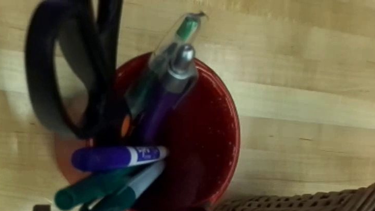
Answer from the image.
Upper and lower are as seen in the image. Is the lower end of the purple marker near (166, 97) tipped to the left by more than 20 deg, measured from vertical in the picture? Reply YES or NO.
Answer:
YES
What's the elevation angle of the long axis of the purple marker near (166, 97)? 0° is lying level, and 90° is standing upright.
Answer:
66 deg
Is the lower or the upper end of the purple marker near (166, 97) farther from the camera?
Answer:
The lower end
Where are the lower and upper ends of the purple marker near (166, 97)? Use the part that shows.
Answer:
(137, 142) and (197, 48)
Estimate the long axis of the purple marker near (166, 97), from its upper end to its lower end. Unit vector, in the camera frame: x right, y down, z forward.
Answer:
(-0.31, 0.42, 0.85)
